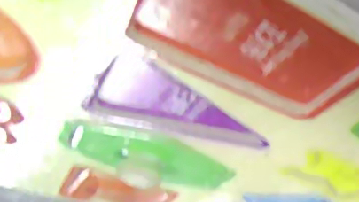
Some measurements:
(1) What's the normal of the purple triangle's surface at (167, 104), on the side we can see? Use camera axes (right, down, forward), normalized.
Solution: [-0.27, 0.86, -0.43]
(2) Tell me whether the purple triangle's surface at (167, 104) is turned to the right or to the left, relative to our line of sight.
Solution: Left.
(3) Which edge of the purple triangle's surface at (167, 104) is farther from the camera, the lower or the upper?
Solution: Lower.
